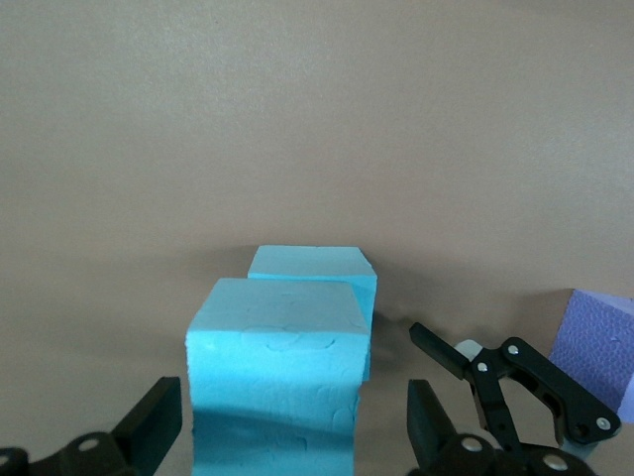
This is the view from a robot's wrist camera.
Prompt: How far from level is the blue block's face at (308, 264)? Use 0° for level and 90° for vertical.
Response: 88°

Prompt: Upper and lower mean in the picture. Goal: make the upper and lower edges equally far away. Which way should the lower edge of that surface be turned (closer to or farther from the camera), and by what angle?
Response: turn it farther from the camera by 73°

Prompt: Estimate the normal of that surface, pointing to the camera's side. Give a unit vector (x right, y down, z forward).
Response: (0.06, -0.97, -0.23)

